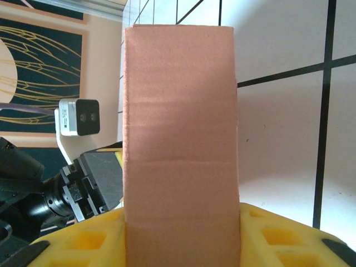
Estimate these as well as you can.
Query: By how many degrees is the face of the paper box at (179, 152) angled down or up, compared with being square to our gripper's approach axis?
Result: up by 29°
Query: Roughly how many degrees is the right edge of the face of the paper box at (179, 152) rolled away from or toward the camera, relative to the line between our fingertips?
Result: away from the camera by 1°
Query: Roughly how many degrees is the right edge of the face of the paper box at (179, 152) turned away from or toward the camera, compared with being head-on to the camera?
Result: away from the camera by 1°
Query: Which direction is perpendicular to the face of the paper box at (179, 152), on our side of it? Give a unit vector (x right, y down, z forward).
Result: [0.00, -0.05, -1.00]
